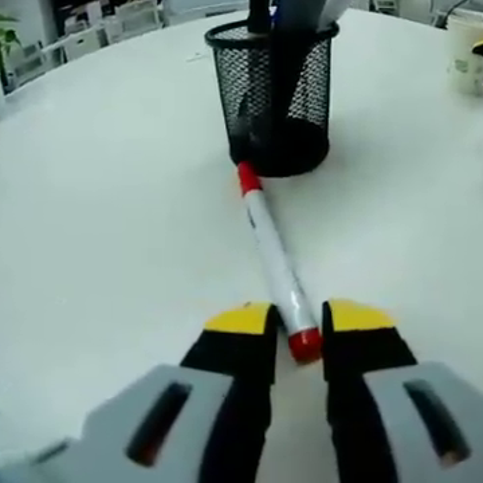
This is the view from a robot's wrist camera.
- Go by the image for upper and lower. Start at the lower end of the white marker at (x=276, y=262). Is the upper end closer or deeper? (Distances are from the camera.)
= Deeper.
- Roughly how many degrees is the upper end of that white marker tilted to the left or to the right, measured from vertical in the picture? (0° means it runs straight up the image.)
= Left by 20°.
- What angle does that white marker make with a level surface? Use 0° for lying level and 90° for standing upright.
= 1°.
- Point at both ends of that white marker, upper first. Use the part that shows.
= (x=242, y=162) and (x=315, y=360)
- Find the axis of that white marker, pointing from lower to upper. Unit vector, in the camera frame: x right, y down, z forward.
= (-0.20, -0.77, 0.60)
